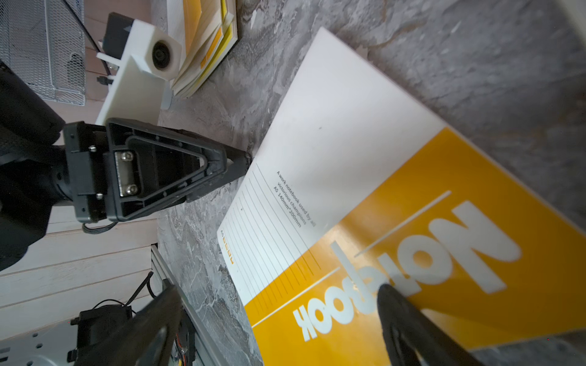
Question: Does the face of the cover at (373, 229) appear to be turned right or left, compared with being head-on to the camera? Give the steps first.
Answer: Normal (right, down, forward): (-0.72, 0.04, -0.69)
Result: Left.

